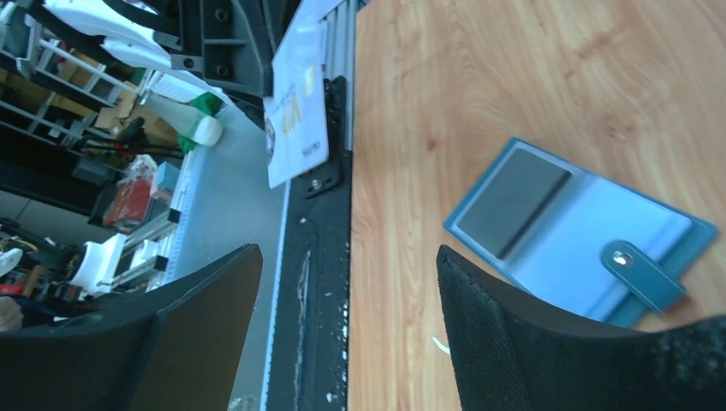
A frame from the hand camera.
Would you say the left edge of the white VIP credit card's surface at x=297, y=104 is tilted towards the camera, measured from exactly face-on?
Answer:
no
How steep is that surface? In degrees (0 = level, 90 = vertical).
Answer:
28 degrees
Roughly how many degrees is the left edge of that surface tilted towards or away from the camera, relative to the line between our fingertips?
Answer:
away from the camera by 61 degrees
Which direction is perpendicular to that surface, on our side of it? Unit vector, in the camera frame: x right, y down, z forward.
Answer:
x=-0.87, y=0.01, z=-0.50
